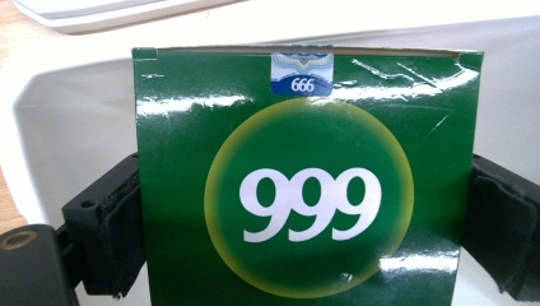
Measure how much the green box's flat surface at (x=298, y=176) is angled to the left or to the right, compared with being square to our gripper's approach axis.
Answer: right by 3°
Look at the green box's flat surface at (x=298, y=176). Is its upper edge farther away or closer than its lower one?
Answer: closer
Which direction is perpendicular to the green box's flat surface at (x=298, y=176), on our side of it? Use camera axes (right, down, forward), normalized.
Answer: x=0.05, y=0.14, z=-0.99
